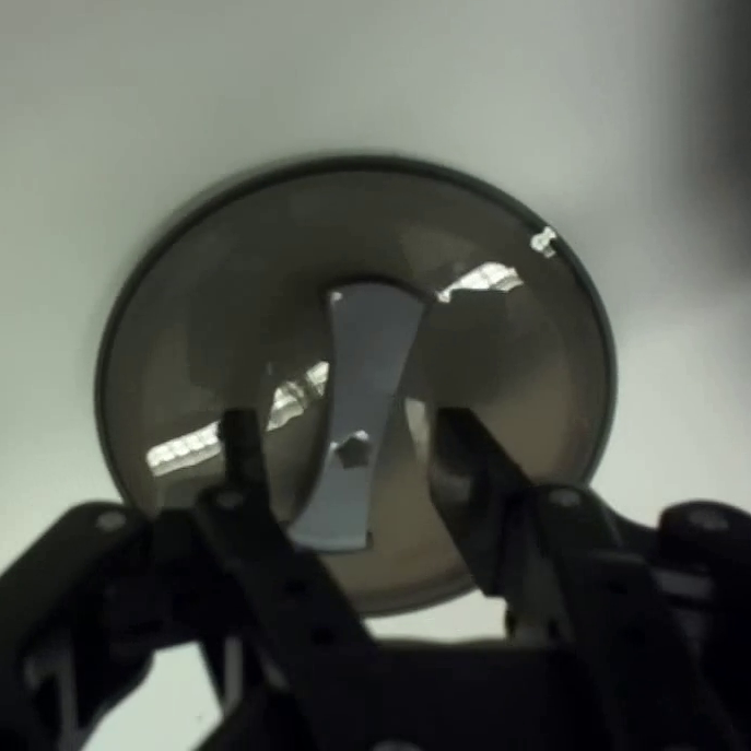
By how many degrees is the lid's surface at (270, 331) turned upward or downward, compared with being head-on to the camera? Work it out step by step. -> Normal (right, down, forward): (0.12, 0.37, -0.92)
Result: 19° down
